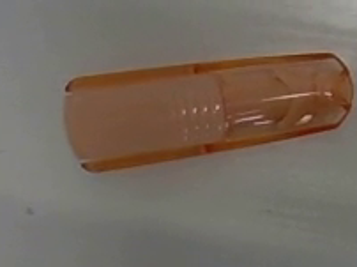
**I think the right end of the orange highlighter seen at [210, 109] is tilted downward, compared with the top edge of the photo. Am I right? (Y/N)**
N

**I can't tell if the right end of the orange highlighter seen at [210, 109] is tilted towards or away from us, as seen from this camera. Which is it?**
Towards.

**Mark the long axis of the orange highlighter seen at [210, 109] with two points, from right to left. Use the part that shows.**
[352, 86] and [68, 133]

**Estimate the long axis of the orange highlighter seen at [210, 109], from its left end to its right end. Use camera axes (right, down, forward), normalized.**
x=0.96, y=-0.16, z=-0.21

